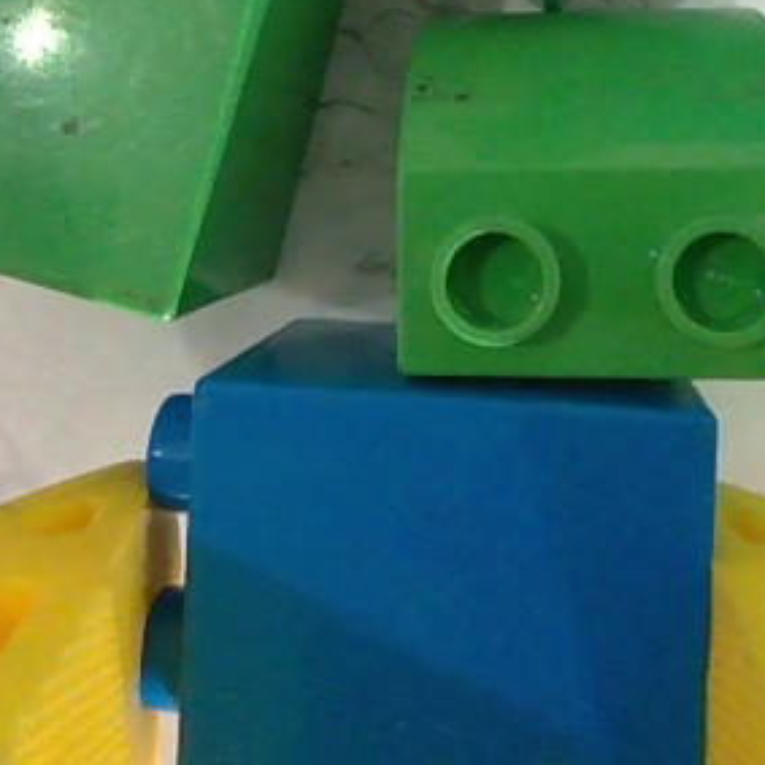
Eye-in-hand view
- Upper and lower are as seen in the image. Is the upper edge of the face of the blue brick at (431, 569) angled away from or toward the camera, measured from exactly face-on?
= toward the camera
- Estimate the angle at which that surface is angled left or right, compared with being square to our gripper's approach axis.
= left by 6°
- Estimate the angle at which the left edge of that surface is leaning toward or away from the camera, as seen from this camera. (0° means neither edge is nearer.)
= away from the camera by 5°
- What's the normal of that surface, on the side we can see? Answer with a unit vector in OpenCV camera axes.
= x=-0.12, y=0.21, z=-0.97
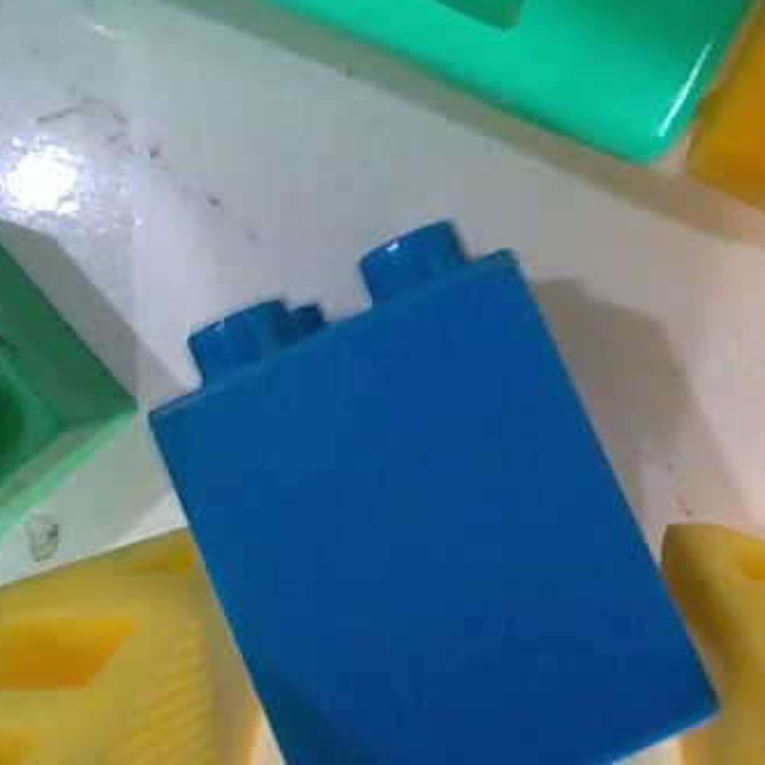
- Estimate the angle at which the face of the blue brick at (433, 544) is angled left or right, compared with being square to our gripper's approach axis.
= 0°
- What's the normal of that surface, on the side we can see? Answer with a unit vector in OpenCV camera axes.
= x=-0.10, y=0.09, z=-0.99
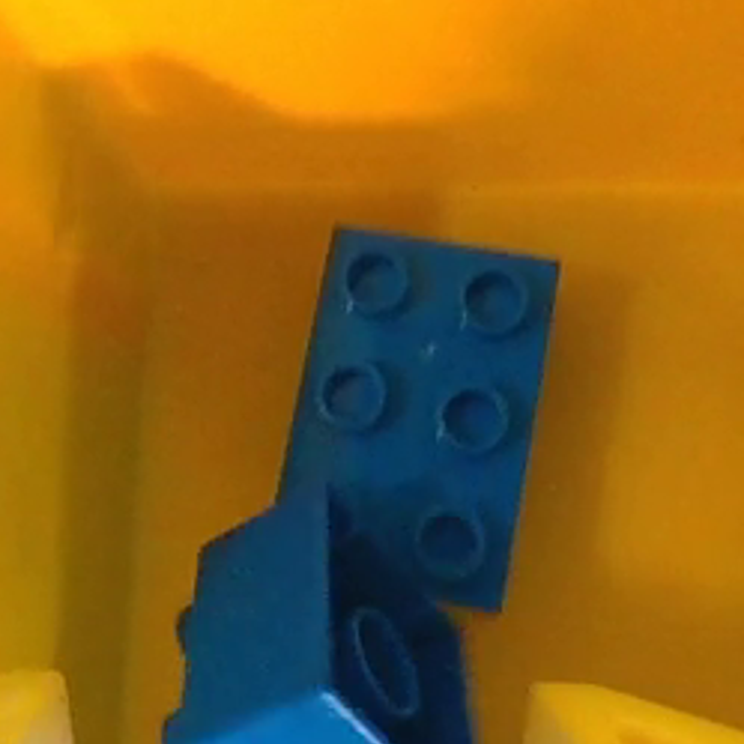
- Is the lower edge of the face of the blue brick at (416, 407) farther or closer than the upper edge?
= closer
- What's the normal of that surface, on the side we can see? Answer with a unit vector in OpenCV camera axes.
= x=-0.06, y=-0.18, z=-0.98
